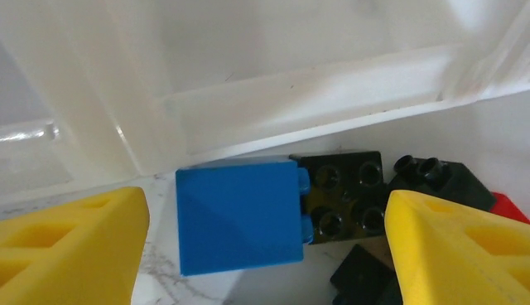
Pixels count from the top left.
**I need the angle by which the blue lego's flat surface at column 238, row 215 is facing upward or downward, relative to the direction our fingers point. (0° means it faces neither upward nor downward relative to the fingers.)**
Upward by 36 deg

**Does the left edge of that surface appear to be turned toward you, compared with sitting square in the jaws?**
Yep

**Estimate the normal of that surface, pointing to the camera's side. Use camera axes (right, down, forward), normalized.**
[0.15, 0.03, -0.99]

